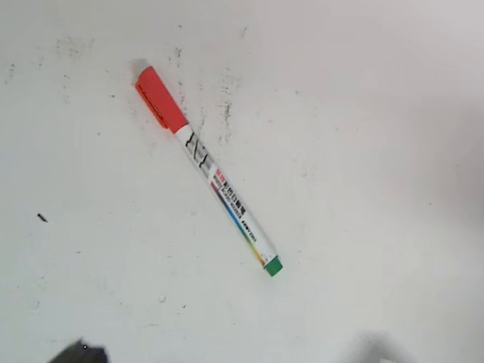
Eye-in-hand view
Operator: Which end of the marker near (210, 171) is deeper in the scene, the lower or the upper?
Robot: upper
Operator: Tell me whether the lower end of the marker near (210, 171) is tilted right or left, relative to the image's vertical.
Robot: right
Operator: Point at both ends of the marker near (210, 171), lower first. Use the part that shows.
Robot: (279, 270) and (140, 72)
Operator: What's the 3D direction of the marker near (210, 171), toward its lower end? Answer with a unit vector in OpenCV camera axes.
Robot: (0.60, 0.79, -0.10)
